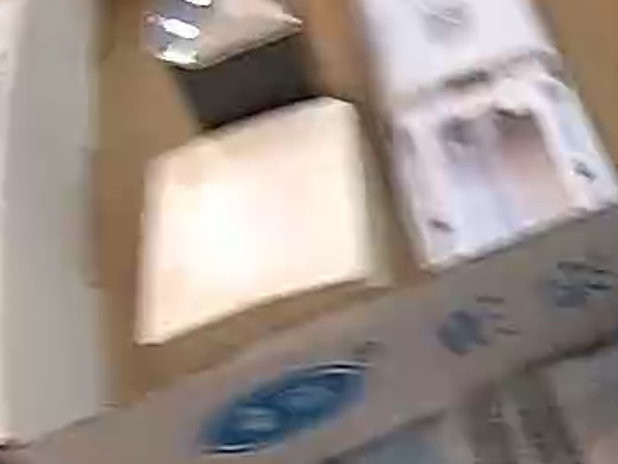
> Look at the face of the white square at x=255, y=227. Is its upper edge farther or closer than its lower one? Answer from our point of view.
Farther
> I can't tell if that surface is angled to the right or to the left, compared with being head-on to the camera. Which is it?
To the left
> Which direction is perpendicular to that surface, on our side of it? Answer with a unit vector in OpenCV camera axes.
x=-0.34, y=-0.62, z=-0.71
